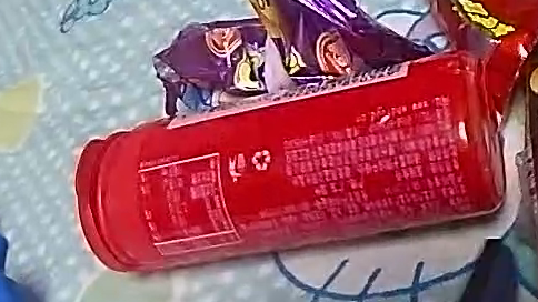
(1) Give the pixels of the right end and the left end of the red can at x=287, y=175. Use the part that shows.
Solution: x=501, y=135 and x=78, y=213
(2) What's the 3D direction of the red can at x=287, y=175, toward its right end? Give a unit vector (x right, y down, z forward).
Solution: (0.89, -0.17, -0.43)
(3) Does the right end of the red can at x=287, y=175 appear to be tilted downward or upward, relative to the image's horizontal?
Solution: up
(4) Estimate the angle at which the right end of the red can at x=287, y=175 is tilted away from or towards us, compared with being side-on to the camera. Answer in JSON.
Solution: {"direction": "towards", "degrees": 27}
